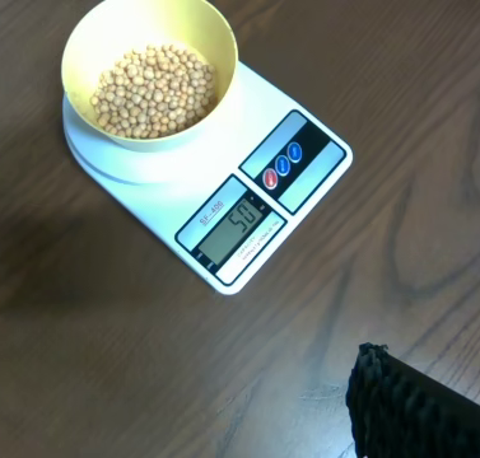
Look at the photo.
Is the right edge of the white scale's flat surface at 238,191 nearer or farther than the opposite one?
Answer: farther
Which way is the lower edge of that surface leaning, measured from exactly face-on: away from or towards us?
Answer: towards
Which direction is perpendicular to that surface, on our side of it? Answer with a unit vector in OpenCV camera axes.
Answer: (0.15, -0.19, -0.97)
